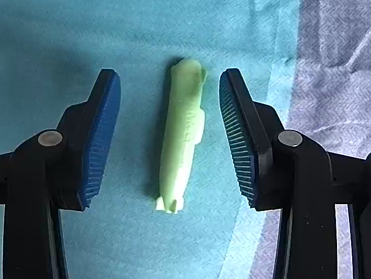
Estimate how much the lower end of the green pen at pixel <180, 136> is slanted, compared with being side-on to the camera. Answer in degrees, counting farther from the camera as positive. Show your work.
Ends: lower <170, 212>; upper <189, 58>
Axis, upper to lower (right, down, forward): x=-0.11, y=0.99, z=0.04
Result: 2
